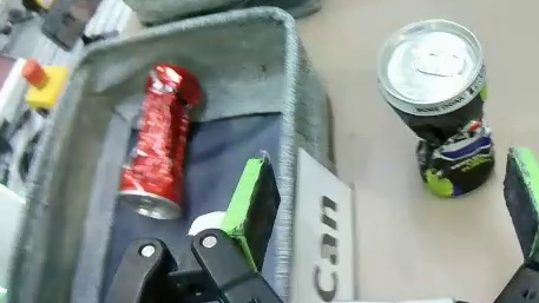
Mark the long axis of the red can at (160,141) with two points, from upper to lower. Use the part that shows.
(174,65) and (151,217)
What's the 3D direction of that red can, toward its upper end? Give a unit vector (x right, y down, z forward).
(0.02, -0.90, 0.43)
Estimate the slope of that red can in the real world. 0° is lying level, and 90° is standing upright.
3 degrees
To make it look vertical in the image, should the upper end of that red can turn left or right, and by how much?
turn it left by 9 degrees
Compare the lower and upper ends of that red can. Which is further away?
the upper end
